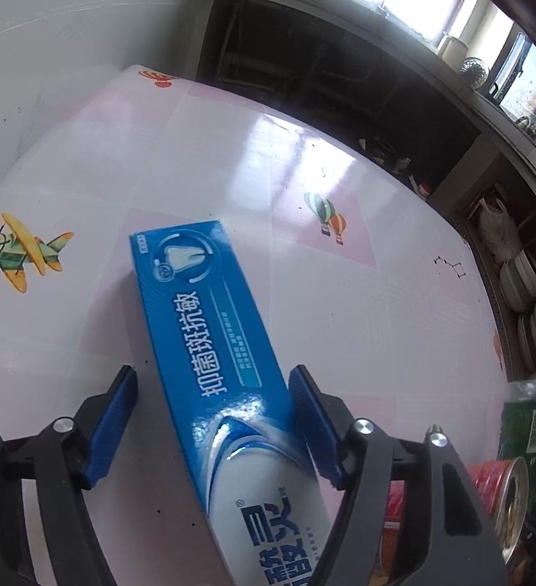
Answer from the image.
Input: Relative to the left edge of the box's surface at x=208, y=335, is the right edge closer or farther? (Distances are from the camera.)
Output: farther
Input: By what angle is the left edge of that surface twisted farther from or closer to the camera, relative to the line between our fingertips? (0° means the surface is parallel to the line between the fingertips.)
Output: closer by 9 deg
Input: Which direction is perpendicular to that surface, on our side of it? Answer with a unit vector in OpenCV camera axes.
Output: x=0.34, y=-0.47, z=-0.82
